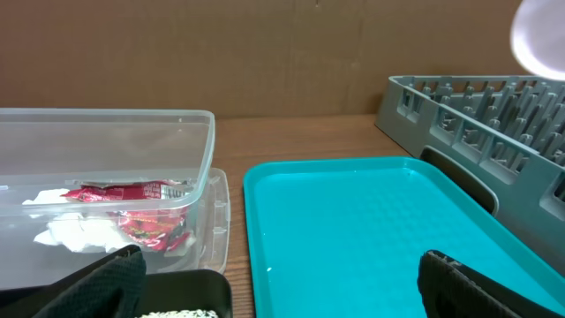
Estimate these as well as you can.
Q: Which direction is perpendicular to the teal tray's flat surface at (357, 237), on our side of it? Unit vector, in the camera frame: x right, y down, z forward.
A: [0.05, -0.86, -0.51]
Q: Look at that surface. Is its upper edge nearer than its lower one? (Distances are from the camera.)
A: No
